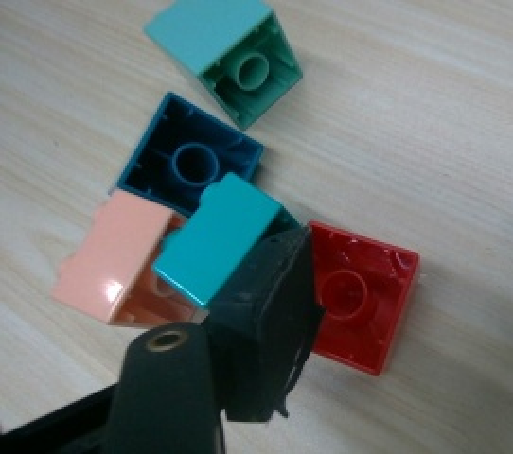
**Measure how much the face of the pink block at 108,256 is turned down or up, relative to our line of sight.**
up by 18 degrees

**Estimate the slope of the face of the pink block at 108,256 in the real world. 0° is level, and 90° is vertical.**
2 degrees

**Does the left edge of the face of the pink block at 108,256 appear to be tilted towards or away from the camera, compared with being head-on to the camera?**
away

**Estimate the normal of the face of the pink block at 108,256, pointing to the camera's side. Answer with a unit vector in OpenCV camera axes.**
x=-0.35, y=-0.30, z=-0.88

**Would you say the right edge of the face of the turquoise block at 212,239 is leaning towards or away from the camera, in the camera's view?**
towards

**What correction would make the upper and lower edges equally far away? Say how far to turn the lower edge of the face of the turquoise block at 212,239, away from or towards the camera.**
turn it away from the camera by 19 degrees

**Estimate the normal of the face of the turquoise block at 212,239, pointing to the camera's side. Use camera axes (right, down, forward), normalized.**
x=-0.35, y=-0.32, z=-0.88

